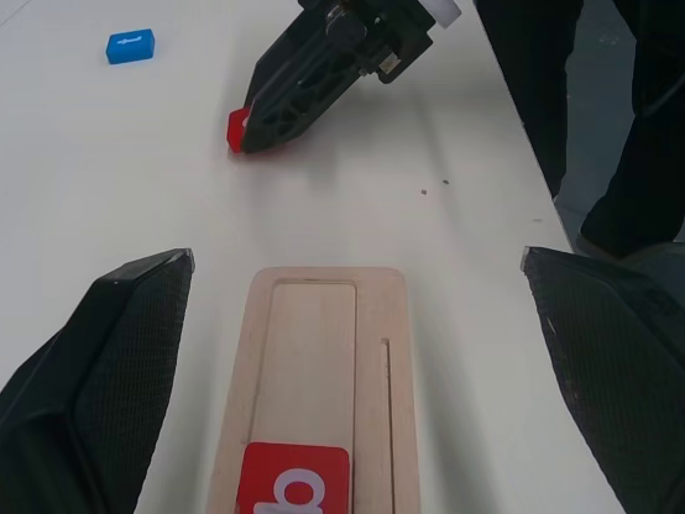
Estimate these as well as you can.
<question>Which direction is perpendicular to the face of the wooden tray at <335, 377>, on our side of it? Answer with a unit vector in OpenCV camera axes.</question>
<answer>[-0.06, -0.65, -0.76]</answer>
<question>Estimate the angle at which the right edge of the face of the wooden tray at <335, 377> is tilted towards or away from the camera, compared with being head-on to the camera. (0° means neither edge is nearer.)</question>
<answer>Towards by 4°</answer>
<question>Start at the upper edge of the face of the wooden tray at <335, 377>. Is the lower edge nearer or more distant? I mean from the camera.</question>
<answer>Nearer</answer>
